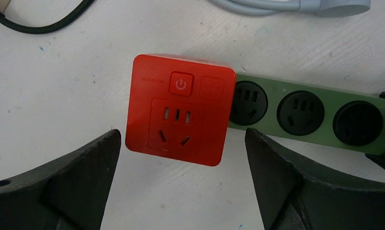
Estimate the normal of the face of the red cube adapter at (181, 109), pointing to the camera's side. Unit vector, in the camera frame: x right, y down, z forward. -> (-0.11, 0.23, -0.97)
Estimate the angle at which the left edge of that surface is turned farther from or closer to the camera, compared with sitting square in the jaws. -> Farther by 6°.
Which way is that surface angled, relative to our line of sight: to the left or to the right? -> Left.
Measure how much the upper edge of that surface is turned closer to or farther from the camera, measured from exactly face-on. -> Closer by 12°.
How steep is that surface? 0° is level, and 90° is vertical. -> 1°.
